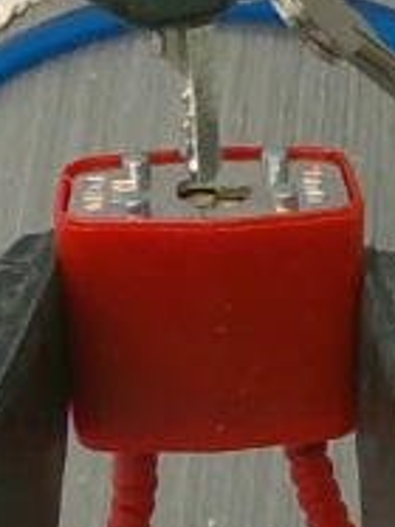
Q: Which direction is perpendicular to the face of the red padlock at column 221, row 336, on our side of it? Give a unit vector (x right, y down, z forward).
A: [0.03, 0.43, -0.90]
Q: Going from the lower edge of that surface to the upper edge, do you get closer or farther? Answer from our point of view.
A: Closer
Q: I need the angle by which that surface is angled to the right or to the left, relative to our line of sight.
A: To the right by 3°
